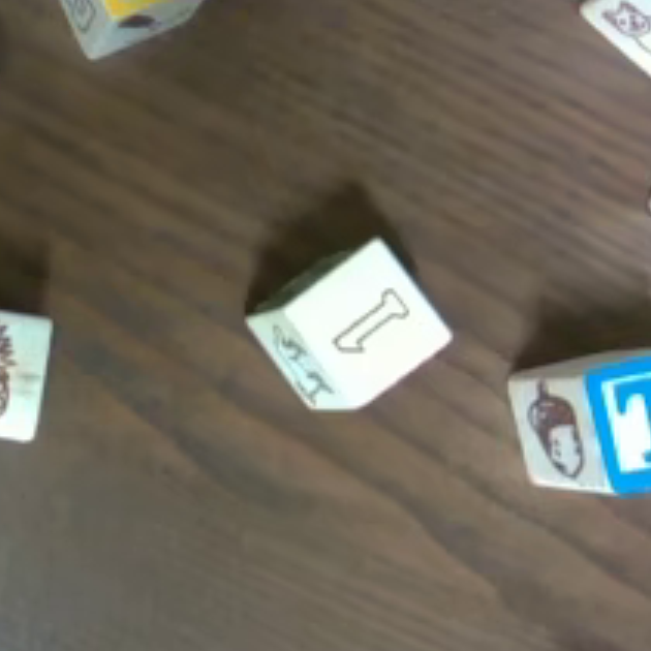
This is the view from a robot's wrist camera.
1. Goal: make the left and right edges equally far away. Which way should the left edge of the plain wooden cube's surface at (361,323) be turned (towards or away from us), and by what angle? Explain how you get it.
Normal (right, down, forward): x=0.37, y=-0.07, z=-0.93
Result: turn it 23° away from us
